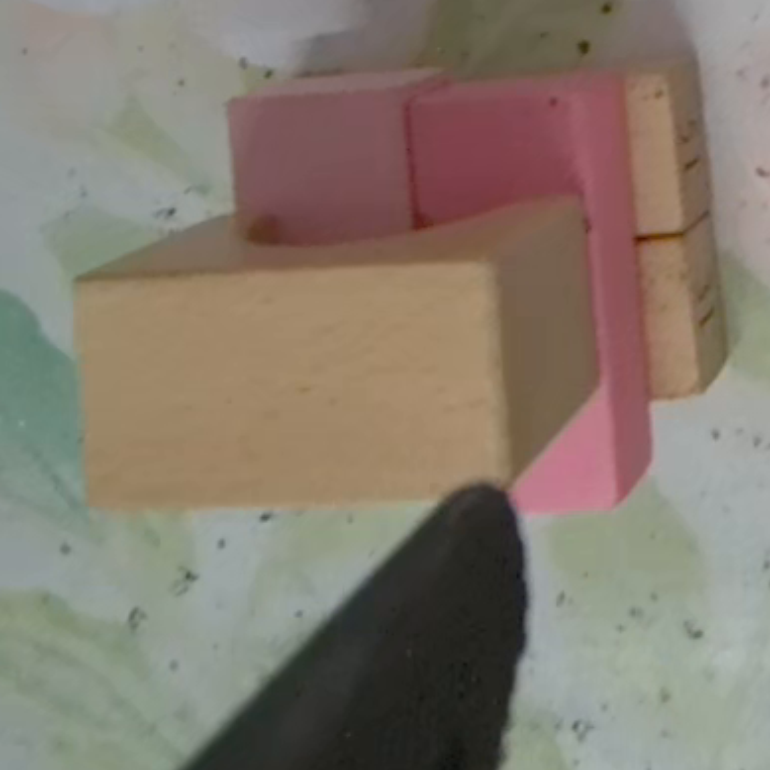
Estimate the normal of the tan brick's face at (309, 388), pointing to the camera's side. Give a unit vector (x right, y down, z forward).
x=-0.48, y=0.34, z=-0.81
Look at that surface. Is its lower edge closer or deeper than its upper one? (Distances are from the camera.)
deeper
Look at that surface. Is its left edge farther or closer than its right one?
farther
